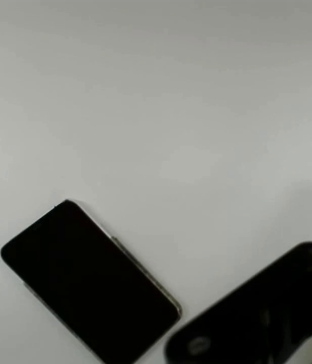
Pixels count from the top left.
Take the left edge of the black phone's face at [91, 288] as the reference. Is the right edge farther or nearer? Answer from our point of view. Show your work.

Normal (right, down, forward): (-0.20, -0.15, -0.97)
Result: nearer

